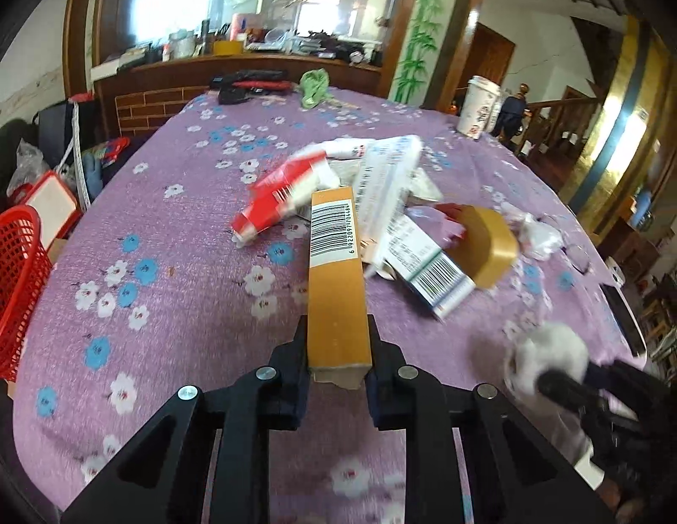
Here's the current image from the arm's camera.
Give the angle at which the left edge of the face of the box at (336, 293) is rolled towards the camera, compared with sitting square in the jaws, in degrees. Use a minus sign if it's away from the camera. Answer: -12
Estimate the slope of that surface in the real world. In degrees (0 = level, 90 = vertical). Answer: 22°
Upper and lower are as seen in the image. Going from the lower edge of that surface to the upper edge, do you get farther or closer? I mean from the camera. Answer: farther
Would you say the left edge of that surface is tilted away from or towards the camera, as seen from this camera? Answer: away from the camera
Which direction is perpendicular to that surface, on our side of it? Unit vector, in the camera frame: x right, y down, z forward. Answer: x=-0.18, y=-0.60, z=-0.78
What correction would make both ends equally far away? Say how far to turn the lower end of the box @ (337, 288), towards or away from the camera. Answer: turn it 38° away from the camera
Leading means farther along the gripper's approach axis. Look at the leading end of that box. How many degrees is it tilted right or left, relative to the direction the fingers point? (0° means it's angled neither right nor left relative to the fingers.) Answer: 1° left
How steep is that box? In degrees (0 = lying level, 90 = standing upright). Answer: 3°
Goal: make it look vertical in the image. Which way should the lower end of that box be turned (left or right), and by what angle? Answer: turn it 1° left
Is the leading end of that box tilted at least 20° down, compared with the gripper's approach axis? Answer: no
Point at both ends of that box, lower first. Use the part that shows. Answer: (338, 389) and (335, 187)
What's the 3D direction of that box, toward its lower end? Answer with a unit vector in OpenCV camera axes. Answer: x=0.02, y=0.79, z=-0.61
